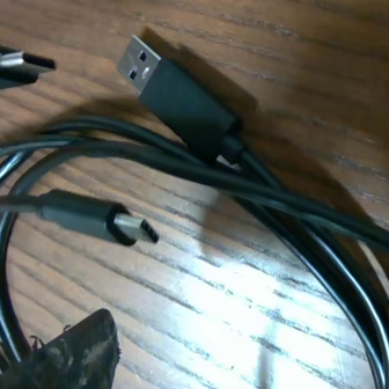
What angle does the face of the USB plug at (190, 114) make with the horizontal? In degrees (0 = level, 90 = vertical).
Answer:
2°
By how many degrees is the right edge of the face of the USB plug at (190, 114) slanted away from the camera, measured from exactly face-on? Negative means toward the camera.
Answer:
-29
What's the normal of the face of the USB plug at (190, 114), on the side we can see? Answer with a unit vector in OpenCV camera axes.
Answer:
[-0.47, 0.22, -0.85]
